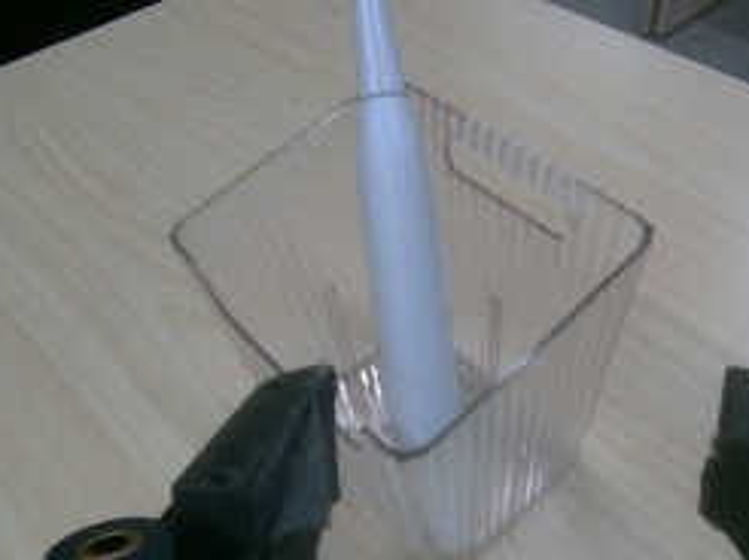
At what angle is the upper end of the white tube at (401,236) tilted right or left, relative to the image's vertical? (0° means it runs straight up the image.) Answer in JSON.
{"direction": "left", "degrees": 7}
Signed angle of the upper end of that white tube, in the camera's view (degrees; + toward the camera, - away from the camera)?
-6
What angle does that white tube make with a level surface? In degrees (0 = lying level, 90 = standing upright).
42°
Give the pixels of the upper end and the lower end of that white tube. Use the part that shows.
(372,0) and (427,444)
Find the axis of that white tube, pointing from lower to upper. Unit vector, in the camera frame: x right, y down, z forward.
[-0.12, -0.99, 0.04]
